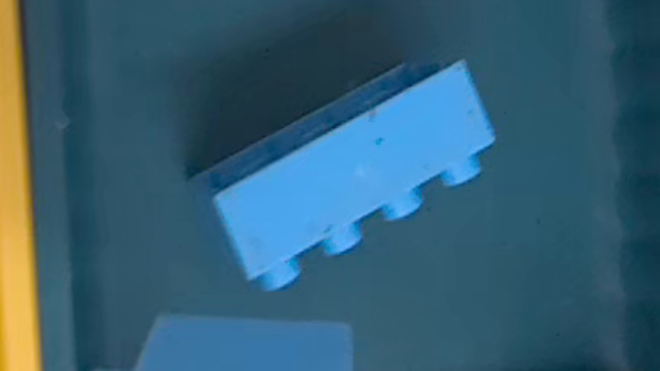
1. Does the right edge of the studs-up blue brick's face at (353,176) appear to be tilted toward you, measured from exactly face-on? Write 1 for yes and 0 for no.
0
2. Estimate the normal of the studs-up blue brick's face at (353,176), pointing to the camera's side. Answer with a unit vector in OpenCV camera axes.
[0.32, 0.10, -0.94]
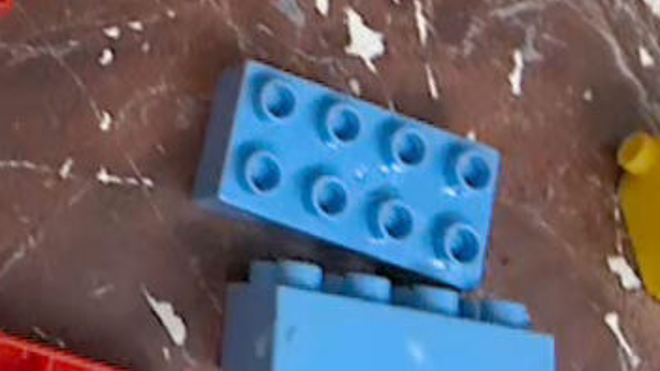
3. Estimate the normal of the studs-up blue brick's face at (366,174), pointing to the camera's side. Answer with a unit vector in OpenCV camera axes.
[0.44, -0.08, -0.89]
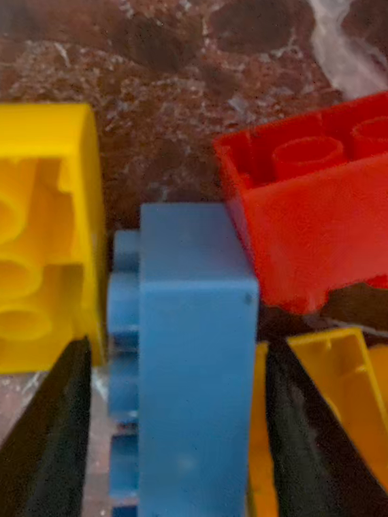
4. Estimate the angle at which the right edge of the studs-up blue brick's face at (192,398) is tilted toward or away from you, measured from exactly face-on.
away by 5 degrees
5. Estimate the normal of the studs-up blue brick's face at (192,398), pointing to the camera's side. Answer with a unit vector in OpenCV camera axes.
[0.08, 0.46, -0.89]
